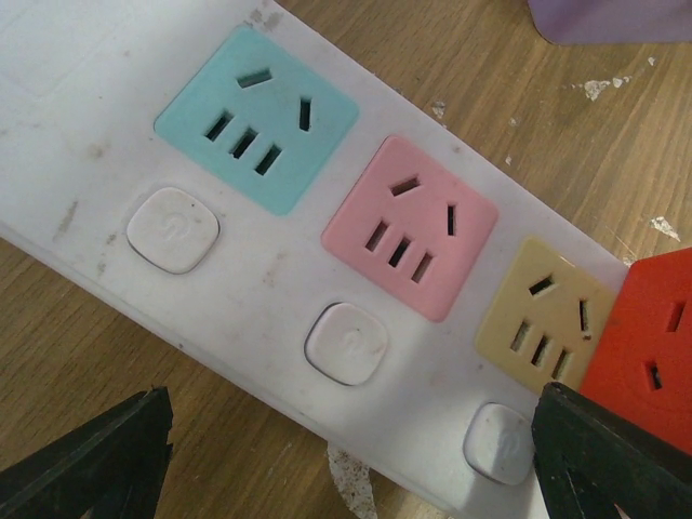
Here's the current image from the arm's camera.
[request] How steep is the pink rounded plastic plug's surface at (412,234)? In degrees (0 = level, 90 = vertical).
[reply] 1°
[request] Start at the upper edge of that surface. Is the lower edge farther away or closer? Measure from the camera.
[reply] Closer
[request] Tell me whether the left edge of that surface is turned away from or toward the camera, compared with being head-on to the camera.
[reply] Toward
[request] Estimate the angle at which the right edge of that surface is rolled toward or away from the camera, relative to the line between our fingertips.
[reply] Away by 16°
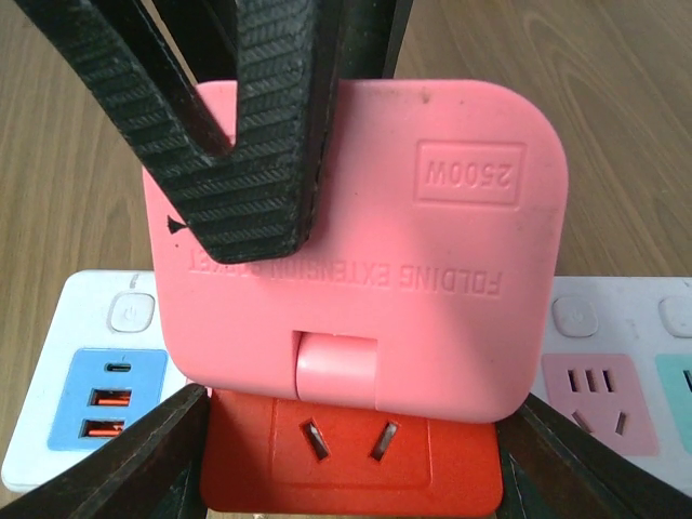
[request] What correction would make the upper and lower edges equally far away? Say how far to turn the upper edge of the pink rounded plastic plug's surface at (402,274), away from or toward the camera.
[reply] Turn it away from the camera by 18°
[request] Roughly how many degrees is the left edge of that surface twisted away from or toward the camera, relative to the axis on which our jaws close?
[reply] Away by 9°
